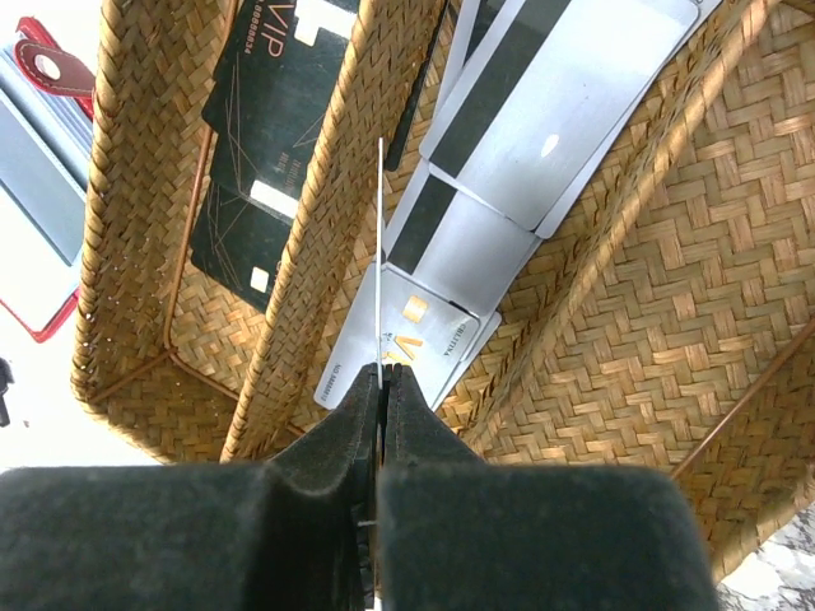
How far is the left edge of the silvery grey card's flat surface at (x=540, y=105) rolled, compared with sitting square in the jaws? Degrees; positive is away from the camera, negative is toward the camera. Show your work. Normal (right, down, forward): [-0.26, 0.35, -0.90]
Line between the fingertips: [1.00, -0.02, -0.02]
Result: 14
